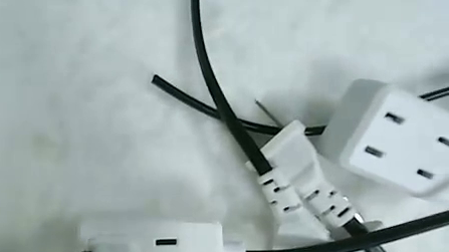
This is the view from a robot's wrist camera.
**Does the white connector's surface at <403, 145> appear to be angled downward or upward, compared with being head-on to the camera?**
downward

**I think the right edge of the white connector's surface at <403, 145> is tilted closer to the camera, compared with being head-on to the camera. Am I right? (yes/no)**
no

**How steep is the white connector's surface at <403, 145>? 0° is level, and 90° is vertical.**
23 degrees

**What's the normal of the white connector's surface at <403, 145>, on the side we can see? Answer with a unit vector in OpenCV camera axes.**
[0.29, 0.11, -0.95]

